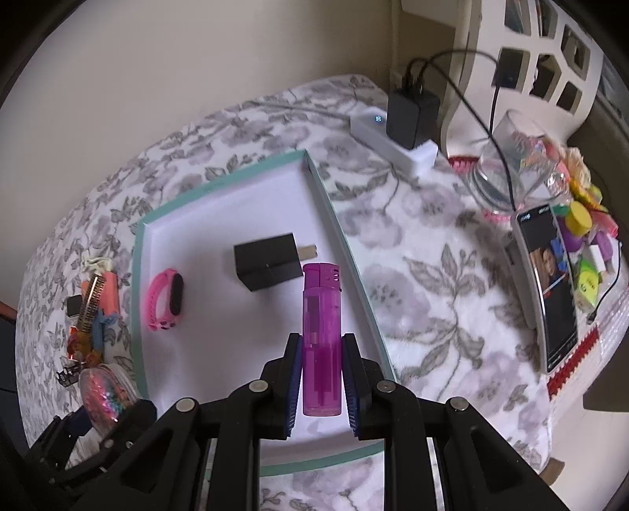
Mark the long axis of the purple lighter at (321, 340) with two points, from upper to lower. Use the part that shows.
(321, 263) and (320, 416)
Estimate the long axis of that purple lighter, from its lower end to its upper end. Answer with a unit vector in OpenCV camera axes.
(0.01, -0.90, 0.43)
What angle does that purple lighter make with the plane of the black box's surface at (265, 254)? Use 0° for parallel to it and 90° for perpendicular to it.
0 deg.
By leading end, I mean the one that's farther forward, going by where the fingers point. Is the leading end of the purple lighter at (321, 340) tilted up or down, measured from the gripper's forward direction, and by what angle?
55 deg up.
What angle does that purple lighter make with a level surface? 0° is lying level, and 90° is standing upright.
0 deg.
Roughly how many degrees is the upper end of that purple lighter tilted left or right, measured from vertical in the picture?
0 deg.
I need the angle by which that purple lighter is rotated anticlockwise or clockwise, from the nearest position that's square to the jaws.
0 deg.
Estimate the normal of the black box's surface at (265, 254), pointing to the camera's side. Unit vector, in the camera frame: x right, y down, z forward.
(-0.02, -0.43, -0.90)
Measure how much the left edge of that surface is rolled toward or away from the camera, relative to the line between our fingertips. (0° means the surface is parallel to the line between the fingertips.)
0 deg.
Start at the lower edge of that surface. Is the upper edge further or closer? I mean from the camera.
Further.
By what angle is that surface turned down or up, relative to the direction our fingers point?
35 deg up.
